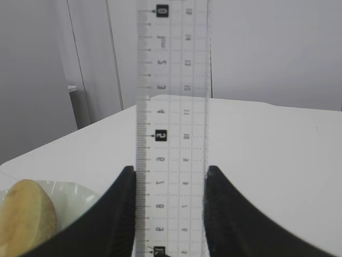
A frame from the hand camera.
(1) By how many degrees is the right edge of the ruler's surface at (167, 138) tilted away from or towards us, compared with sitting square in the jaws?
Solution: 0 deg
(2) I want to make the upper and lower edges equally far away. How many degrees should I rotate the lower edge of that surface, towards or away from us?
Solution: Turn it towards us by 5 deg
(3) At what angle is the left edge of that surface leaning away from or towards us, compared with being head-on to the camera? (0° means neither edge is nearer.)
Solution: 0 deg
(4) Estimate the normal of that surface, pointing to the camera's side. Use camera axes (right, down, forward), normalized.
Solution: x=0.02, y=0.04, z=-1.00
